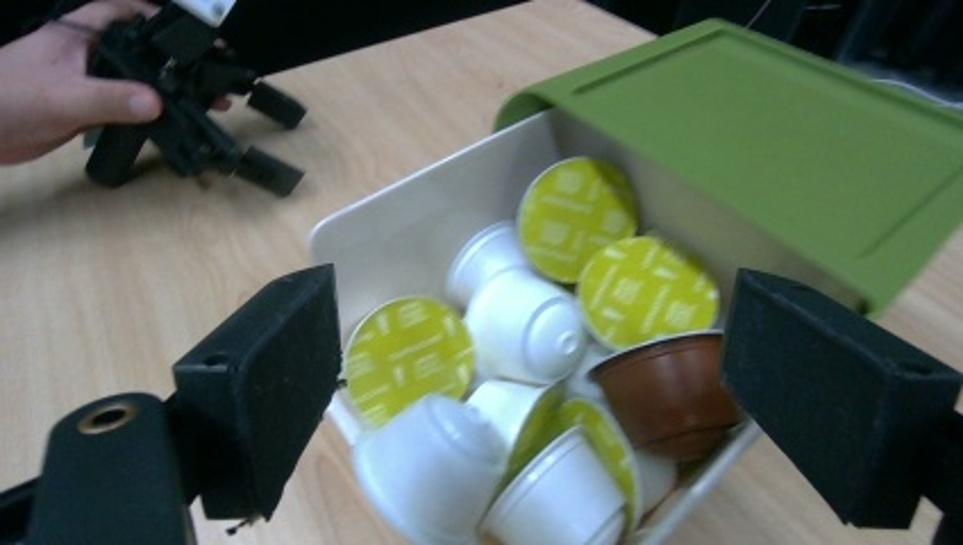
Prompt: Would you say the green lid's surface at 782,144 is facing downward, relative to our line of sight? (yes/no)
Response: No

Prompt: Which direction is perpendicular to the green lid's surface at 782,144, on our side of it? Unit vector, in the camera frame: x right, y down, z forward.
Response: x=0.02, y=-0.66, z=-0.75

